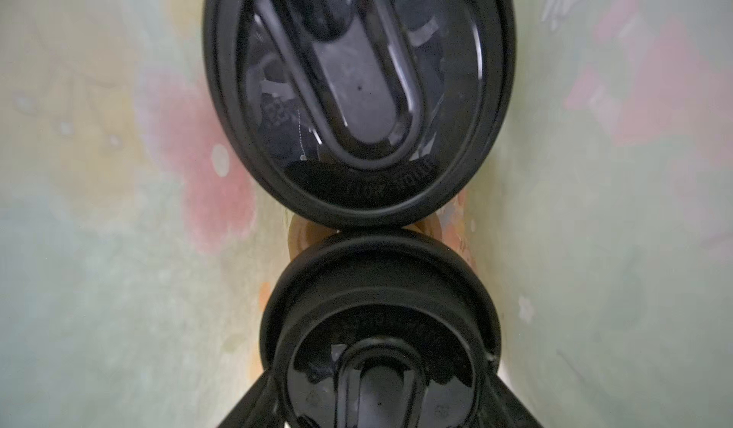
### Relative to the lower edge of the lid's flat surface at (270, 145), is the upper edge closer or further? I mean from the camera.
closer

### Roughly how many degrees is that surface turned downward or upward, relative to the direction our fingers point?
down by 3 deg

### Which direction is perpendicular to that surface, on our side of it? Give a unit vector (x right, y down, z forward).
[-0.01, 0.46, -0.89]

